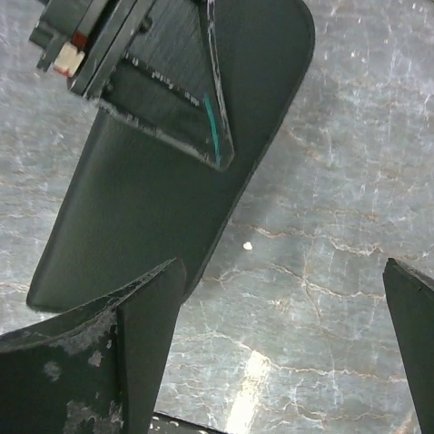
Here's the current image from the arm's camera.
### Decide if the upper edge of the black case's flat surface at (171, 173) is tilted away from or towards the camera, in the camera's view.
Towards the camera

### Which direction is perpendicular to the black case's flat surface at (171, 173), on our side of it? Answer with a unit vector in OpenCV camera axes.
x=0.20, y=0.42, z=-0.89

